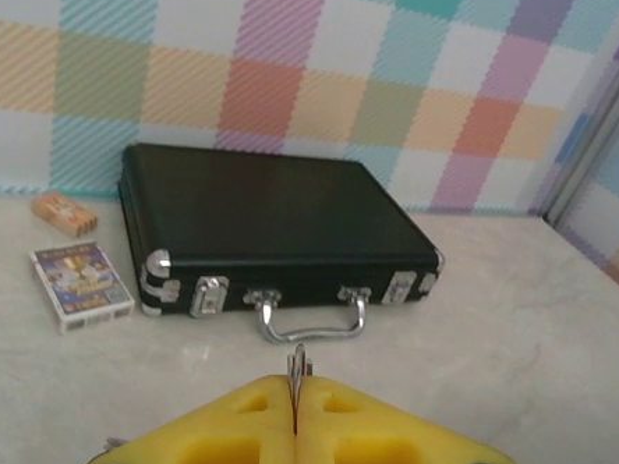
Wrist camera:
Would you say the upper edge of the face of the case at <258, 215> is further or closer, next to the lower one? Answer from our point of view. Further.
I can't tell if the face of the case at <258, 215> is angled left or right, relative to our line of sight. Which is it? Right.
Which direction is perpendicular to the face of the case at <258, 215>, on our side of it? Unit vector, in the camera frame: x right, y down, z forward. (0.29, -0.80, -0.52)
